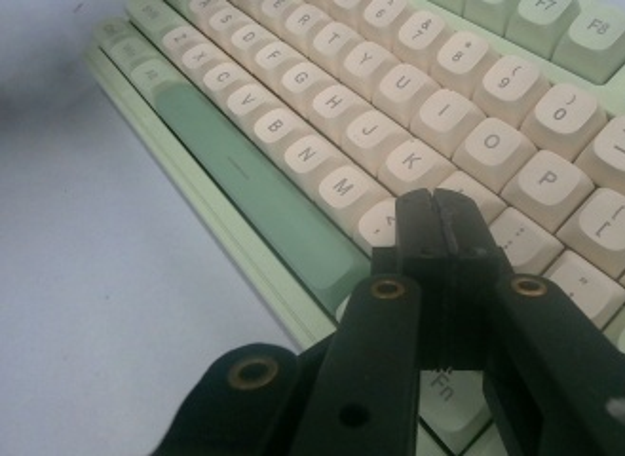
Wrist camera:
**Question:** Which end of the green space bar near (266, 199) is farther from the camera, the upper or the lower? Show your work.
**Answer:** Ends: upper (164, 89); lower (354, 293)
Axis, lower to upper (right, down, forward): x=-0.56, y=-0.59, z=0.57
Result: upper

